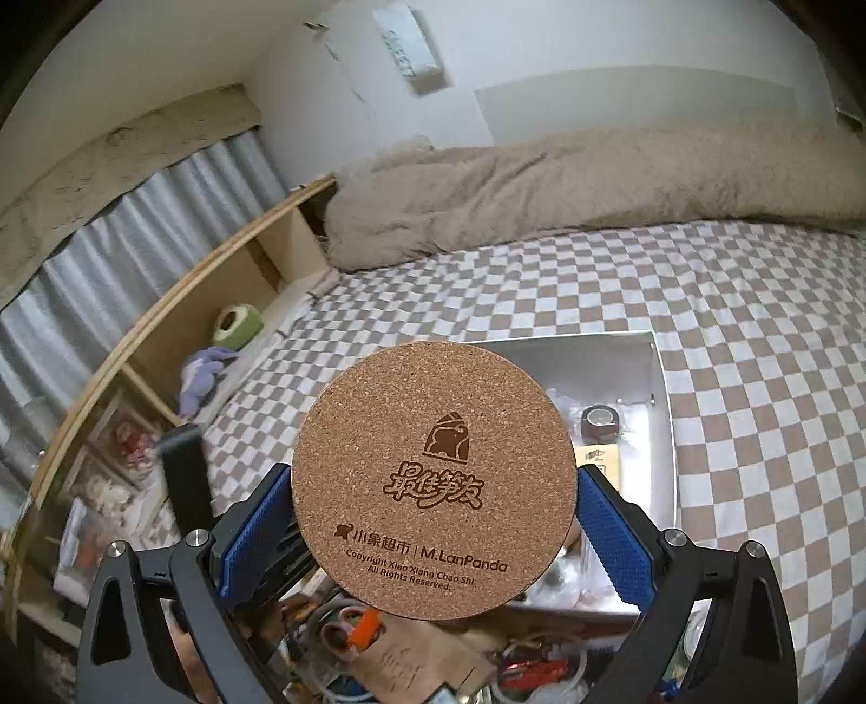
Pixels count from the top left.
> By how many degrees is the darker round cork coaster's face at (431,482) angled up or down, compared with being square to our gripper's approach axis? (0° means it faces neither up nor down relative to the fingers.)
Up by 31 degrees.
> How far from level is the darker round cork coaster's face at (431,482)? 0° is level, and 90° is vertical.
38 degrees.
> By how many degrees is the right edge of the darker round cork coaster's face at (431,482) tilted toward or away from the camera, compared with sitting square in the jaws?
Away by 1 degree.
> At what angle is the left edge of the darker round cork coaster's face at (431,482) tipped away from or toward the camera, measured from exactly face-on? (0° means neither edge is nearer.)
0 degrees.
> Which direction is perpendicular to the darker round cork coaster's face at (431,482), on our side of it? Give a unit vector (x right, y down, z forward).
x=0.01, y=-0.33, z=-0.94
